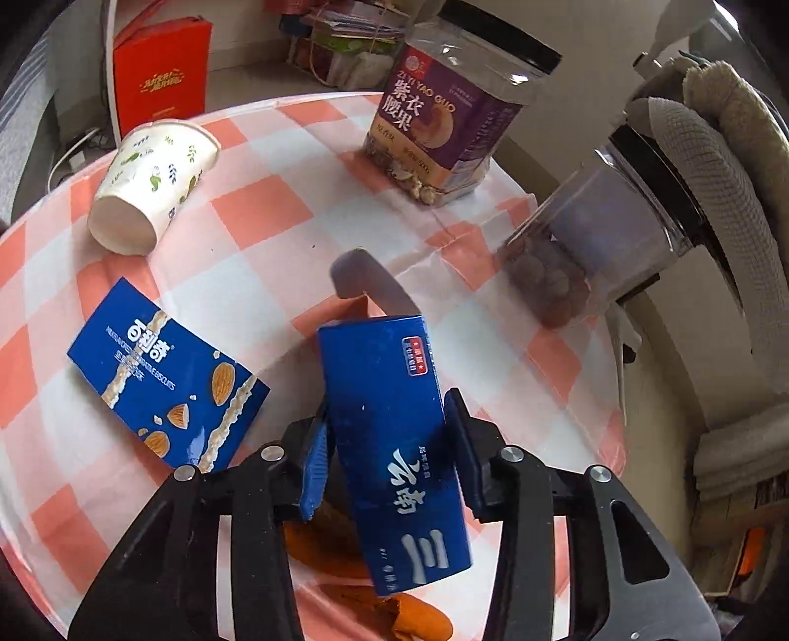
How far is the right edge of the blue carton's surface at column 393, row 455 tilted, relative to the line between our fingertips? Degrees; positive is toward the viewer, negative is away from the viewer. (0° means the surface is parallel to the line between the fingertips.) -6
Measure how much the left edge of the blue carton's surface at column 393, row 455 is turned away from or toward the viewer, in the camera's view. 7° toward the viewer.
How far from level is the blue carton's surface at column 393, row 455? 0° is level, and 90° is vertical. 17°.
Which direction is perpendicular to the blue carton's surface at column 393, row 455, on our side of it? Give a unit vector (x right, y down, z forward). x=0.11, y=-0.27, z=-0.96
